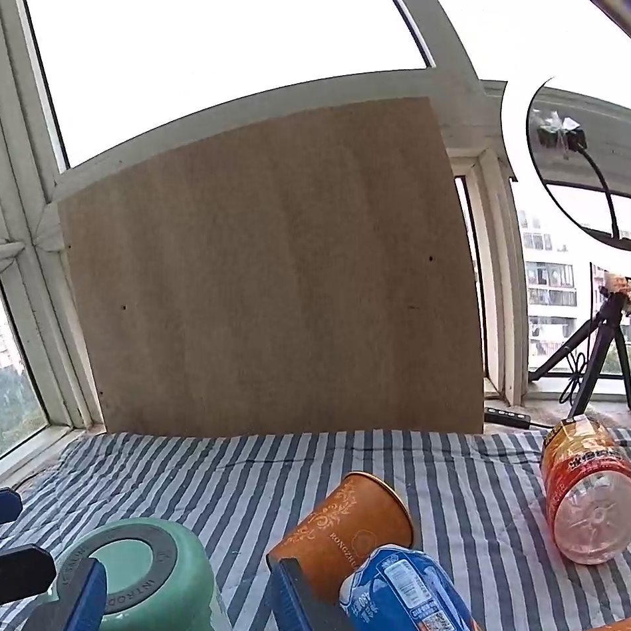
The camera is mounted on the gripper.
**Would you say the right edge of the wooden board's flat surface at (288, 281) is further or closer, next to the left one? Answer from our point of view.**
Closer.

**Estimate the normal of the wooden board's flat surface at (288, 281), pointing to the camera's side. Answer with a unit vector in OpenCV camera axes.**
x=-0.18, y=0.06, z=-0.98

